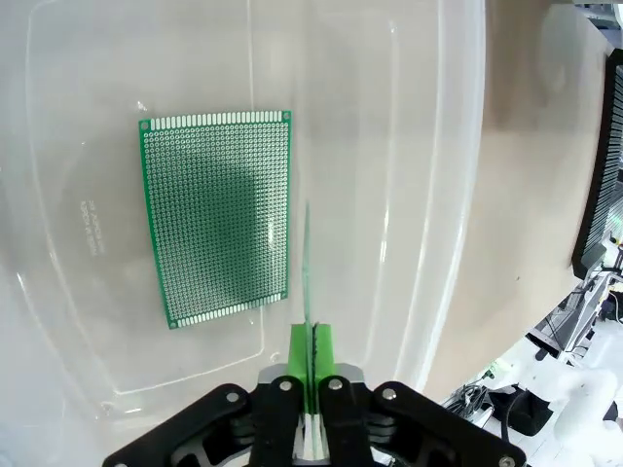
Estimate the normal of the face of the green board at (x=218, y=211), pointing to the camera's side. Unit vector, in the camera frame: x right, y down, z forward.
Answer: x=0.50, y=0.37, z=-0.78
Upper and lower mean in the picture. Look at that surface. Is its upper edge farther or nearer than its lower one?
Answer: Nearer
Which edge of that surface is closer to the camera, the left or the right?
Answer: The left edge
